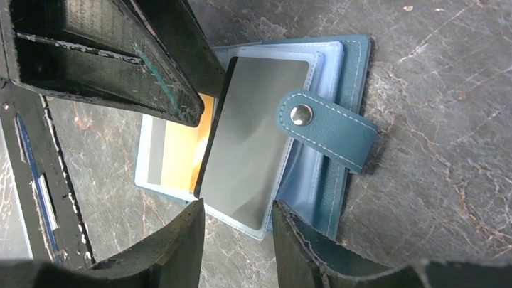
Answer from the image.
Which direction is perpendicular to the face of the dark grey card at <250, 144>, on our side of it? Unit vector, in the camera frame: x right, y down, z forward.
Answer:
x=-0.59, y=-0.08, z=-0.80
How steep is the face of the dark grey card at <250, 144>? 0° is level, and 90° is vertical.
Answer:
3°
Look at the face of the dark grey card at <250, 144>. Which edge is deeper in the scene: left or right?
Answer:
left
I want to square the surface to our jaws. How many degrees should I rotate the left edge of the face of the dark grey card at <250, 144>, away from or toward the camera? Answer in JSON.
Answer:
{"turn": "toward", "degrees": 39}
